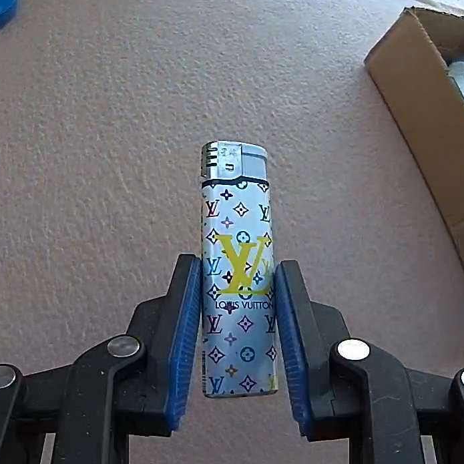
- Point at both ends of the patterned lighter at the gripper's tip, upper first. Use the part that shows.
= (237, 141) and (237, 396)
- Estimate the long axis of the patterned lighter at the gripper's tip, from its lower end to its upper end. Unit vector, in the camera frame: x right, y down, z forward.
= [0.00, -0.94, 0.35]
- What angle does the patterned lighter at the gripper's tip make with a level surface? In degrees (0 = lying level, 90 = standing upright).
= 0 degrees
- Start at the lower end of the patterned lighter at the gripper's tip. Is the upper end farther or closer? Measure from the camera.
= farther
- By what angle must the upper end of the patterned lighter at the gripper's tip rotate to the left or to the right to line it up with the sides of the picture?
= 0 degrees
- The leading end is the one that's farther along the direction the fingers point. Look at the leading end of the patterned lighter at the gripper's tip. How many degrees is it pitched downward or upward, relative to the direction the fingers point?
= up by 44 degrees
